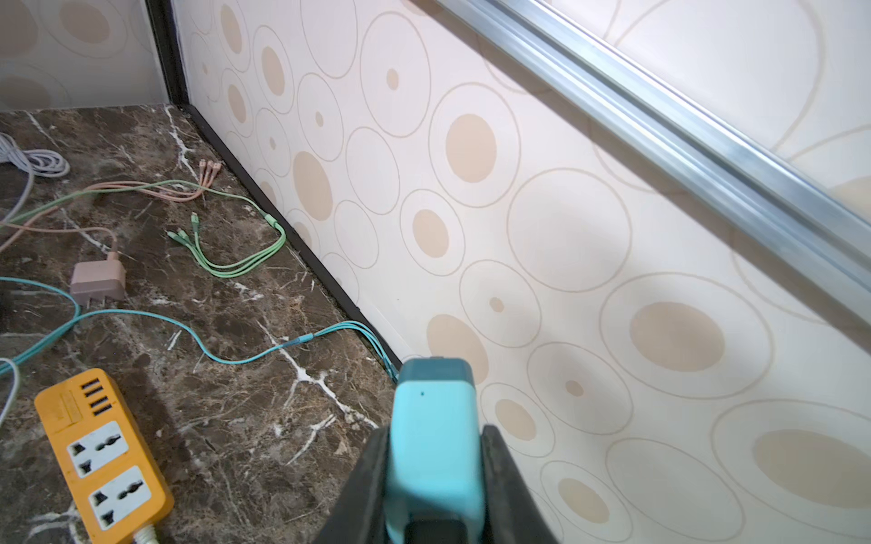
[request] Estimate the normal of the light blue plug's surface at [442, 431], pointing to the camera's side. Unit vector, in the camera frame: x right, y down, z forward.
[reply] [0.02, -0.87, -0.50]
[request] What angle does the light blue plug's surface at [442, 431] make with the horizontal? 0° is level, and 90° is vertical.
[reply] 29°
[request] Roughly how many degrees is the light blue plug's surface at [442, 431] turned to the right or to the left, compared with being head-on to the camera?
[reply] 2° right
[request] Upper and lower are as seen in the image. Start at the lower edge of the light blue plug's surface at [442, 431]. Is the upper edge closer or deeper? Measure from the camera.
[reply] deeper
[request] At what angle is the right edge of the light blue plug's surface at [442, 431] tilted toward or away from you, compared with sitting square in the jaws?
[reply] 1° away
